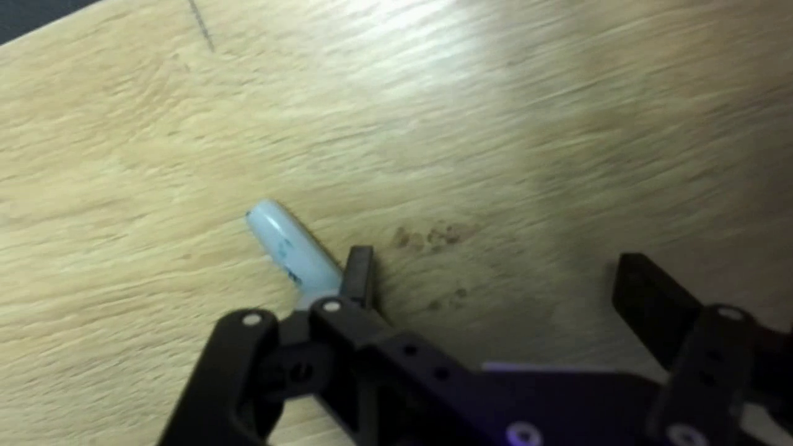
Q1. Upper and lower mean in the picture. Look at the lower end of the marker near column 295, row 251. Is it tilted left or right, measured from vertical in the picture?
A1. right

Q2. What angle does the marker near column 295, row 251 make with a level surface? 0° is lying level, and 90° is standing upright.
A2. 9°

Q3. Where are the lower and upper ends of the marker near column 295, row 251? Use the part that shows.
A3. column 331, row 298 and column 257, row 202

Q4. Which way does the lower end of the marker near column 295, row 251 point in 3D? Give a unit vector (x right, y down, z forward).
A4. (0.61, 0.79, 0.01)

